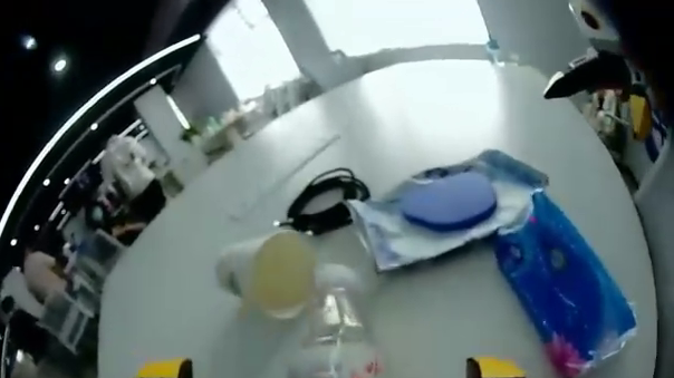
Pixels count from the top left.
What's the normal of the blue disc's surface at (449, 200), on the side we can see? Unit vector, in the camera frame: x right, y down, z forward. (-0.35, -0.83, -0.44)
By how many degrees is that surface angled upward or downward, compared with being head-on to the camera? up by 55 deg
